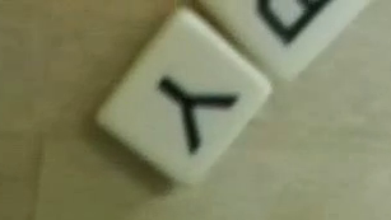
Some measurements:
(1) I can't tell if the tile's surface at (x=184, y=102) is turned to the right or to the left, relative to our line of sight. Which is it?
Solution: to the right
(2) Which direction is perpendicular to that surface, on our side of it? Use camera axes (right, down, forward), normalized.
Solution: (0.30, 0.17, -0.94)
